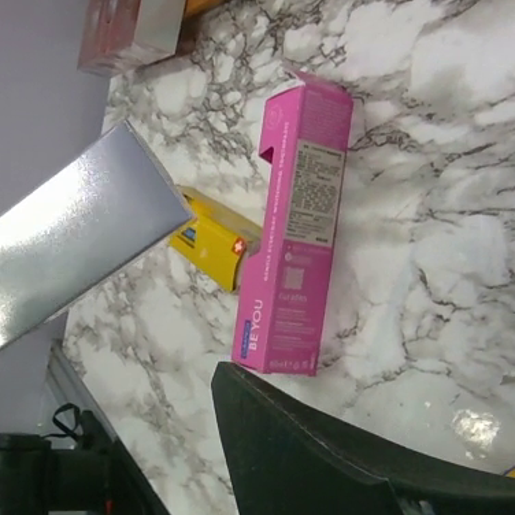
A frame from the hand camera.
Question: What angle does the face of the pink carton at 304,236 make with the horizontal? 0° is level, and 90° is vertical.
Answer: 89°

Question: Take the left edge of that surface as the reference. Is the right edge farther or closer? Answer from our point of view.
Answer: farther

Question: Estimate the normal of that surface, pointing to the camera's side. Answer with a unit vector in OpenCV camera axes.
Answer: (0.57, 0.01, -0.82)

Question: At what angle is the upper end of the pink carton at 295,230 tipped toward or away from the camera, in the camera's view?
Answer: 6° away

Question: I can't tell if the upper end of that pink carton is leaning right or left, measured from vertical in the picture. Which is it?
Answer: right

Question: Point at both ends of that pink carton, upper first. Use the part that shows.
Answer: 319,73 and 271,374

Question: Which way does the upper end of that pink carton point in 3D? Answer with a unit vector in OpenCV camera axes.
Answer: (0.14, -0.99, 0.05)

